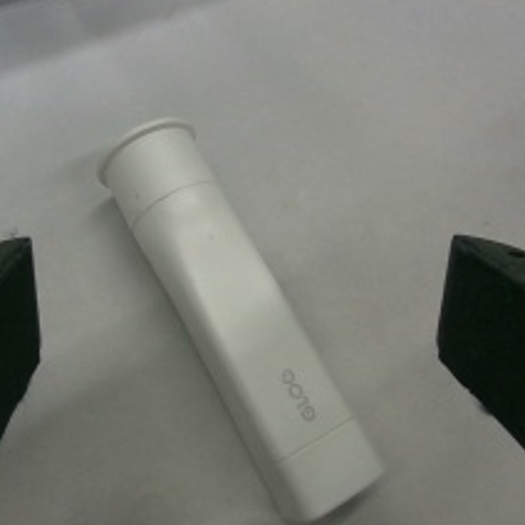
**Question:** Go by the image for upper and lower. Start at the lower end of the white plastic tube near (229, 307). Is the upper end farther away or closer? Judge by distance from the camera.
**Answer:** farther away

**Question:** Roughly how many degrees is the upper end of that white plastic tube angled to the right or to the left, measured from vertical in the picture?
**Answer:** 29 degrees to the left

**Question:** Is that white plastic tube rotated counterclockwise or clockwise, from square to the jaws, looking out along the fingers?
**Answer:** counterclockwise

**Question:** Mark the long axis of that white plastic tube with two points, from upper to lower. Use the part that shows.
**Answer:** (131, 130) and (338, 506)

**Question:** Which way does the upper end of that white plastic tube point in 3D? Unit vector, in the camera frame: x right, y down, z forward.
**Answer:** [-0.49, -0.84, 0.22]

